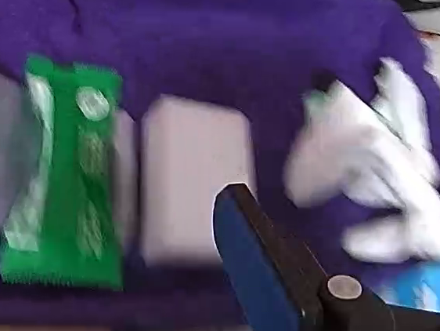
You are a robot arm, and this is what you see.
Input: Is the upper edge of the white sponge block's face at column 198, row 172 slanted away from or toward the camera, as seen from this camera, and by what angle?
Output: 23° away
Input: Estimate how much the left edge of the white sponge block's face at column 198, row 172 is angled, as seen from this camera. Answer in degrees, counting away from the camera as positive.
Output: -27
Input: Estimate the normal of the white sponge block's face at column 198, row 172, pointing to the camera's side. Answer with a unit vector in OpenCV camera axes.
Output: (0.46, -0.36, -0.81)
